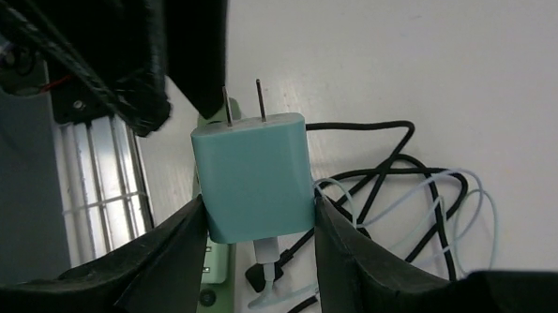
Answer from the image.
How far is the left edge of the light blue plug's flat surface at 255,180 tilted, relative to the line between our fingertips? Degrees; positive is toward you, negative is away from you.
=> 4
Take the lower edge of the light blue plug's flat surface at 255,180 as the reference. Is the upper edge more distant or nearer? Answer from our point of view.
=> nearer
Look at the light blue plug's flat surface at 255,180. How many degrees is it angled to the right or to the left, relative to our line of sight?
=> right by 1 degree
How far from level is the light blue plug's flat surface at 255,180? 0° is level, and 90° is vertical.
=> 29 degrees
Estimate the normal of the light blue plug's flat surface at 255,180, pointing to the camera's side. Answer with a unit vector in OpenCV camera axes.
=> (0.08, 0.21, -0.97)
